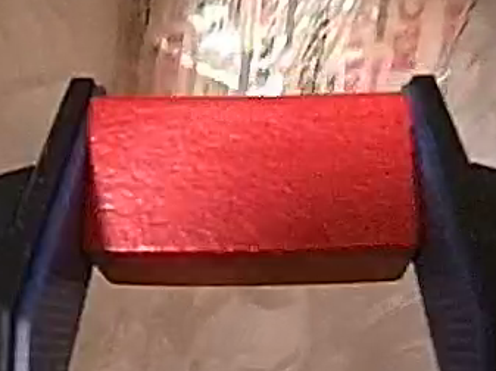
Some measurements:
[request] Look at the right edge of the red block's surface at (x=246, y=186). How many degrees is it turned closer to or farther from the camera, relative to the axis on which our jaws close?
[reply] 3 deg closer
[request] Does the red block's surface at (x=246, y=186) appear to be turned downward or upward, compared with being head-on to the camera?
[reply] up
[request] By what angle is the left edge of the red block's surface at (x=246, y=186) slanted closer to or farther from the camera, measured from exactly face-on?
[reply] 3 deg farther
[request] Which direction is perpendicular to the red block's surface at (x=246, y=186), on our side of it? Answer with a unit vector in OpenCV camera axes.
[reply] [-0.04, -0.29, -0.96]
